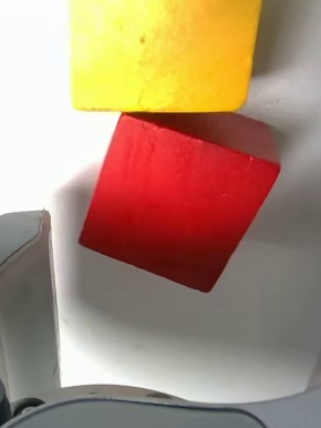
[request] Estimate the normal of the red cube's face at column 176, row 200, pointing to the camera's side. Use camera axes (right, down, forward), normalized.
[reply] [-0.07, 0.40, -0.92]
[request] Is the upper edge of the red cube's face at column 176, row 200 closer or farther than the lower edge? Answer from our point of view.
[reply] Closer
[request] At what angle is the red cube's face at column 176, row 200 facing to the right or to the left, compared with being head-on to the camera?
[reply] Left by 2°
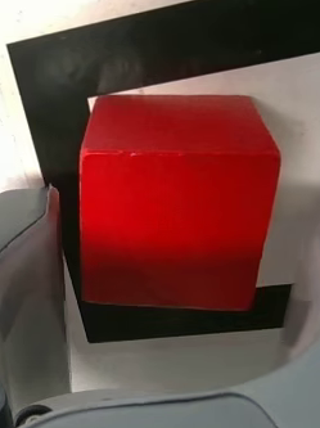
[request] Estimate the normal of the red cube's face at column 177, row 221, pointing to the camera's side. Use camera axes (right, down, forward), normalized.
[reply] [0.02, 0.31, -0.95]
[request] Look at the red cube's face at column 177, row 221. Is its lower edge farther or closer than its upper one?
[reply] Farther
